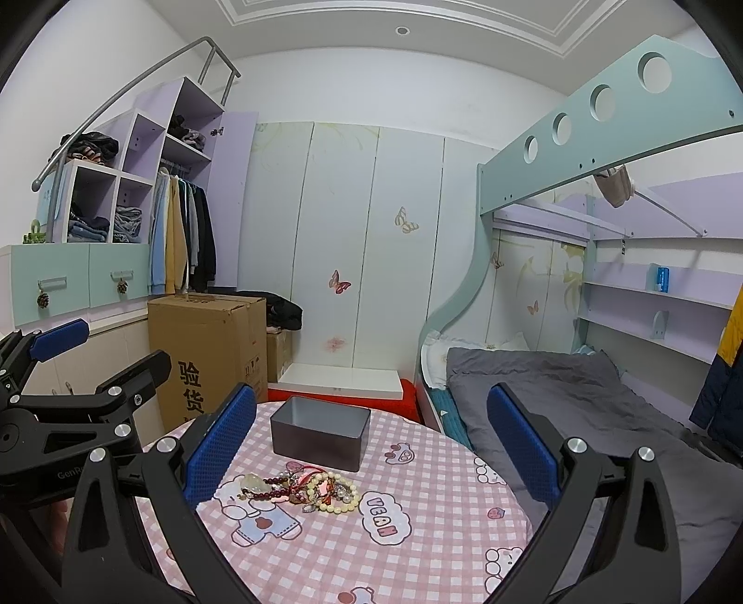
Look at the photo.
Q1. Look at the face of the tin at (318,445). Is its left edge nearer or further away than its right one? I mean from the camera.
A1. further away

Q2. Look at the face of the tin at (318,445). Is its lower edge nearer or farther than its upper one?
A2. farther

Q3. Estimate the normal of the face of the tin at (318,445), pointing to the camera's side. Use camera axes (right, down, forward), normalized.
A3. x=-0.15, y=0.11, z=-0.98

